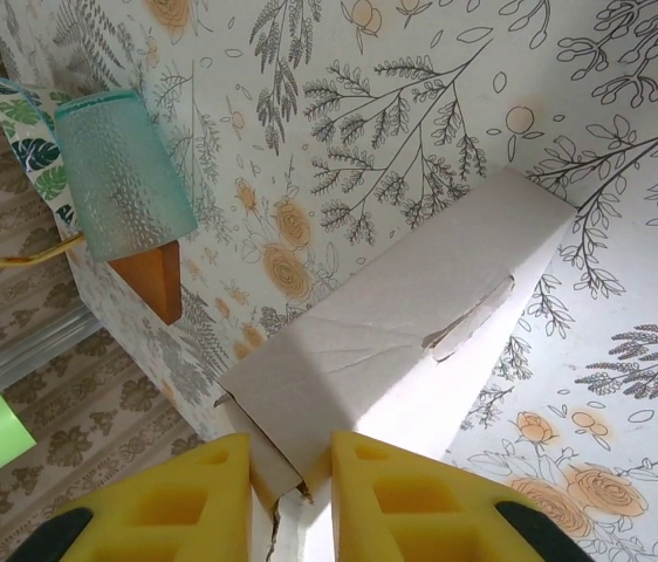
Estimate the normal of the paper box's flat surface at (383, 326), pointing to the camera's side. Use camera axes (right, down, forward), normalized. (0.17, -0.59, -0.79)
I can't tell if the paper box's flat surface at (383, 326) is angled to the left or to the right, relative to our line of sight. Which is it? Right.
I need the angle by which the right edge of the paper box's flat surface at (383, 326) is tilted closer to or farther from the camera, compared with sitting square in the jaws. 6 deg farther.
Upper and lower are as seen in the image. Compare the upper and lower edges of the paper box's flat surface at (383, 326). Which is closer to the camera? Lower.
